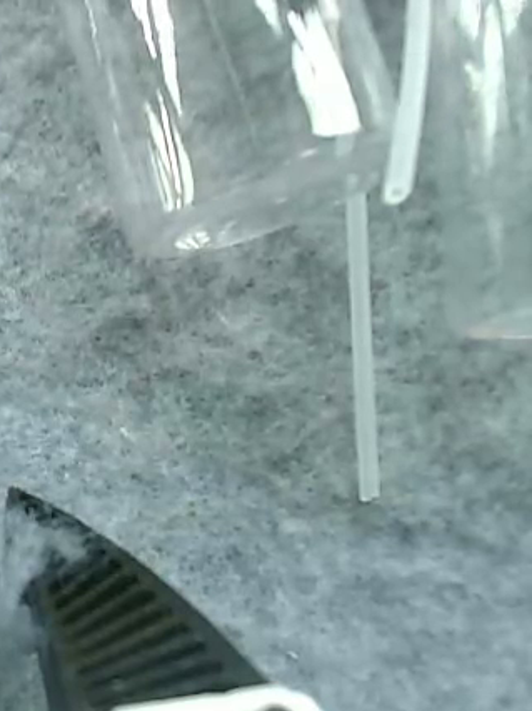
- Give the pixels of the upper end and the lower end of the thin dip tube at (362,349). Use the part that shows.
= (355,194) and (369,501)
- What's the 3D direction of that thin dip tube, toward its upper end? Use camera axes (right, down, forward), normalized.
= [-0.04, -0.99, 0.12]
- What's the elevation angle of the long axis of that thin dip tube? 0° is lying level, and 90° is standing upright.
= 0 degrees
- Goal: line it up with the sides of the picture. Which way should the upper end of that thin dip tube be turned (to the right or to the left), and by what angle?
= Turn it 3 degrees to the right
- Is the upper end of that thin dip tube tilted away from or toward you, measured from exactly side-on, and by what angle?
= 7 degrees away from me
